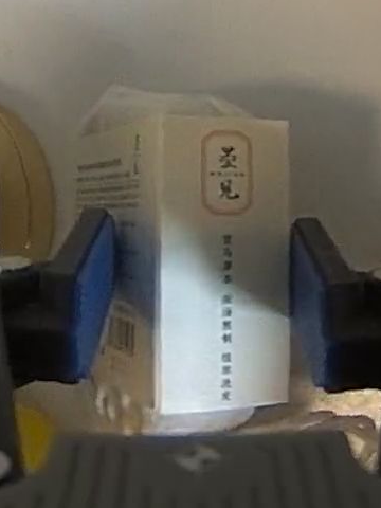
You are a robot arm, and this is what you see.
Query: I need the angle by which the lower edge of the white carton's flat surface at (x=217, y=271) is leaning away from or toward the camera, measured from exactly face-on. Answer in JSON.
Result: {"direction": "away", "degrees": 1}
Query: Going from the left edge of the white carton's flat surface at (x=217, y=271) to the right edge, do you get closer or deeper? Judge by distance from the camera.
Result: Deeper.
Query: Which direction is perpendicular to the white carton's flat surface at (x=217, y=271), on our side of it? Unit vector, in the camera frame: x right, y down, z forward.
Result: x=0.40, y=0.00, z=-0.91
